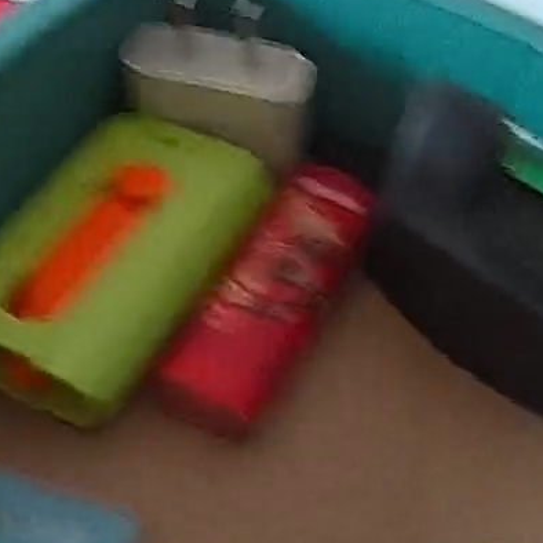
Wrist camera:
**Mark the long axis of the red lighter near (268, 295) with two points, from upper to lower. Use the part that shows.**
(349, 176) and (186, 417)

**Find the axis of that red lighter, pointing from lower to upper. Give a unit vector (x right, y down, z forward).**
x=0.41, y=-0.60, z=0.68

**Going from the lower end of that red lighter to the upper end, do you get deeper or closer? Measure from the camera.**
Deeper.

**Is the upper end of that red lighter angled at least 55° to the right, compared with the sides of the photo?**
Nope.

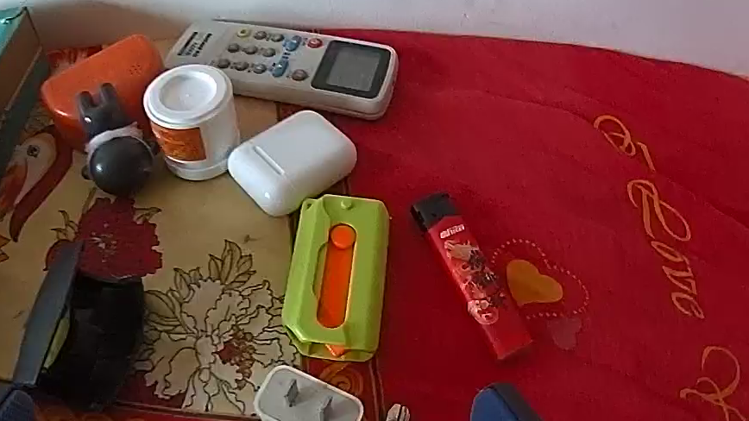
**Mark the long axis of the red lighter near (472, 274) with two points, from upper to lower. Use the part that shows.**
(425, 196) and (516, 353)

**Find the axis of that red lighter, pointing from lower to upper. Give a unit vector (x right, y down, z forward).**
x=-0.43, y=-0.75, z=0.49

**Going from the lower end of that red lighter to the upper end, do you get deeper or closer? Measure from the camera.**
Deeper.

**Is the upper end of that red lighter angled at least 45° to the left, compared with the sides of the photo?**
Nope.

